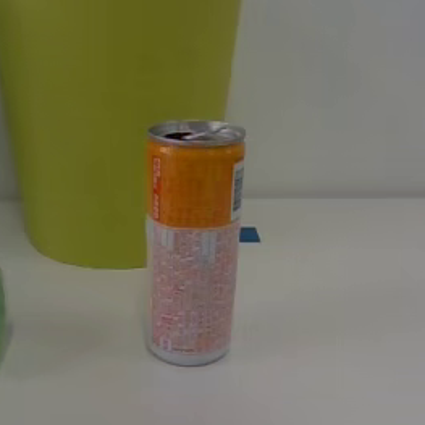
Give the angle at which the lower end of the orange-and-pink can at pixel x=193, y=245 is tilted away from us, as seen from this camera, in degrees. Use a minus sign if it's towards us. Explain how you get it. Ends: lower x=187, y=363; upper x=200, y=120
Axis, upper to lower (right, down, forward): x=-0.05, y=0.94, z=0.35
Result: 24
